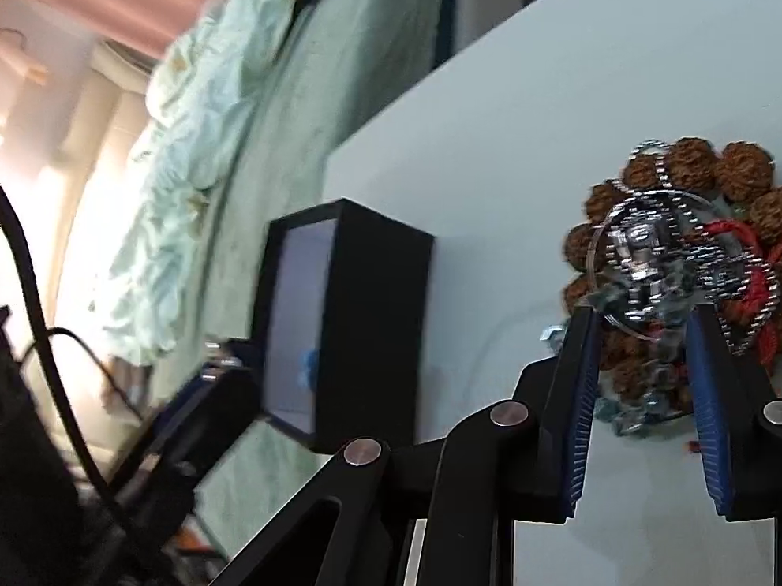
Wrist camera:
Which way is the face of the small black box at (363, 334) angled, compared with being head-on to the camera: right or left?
right
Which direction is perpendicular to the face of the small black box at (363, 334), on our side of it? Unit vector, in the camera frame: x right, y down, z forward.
x=0.57, y=-0.01, z=-0.82
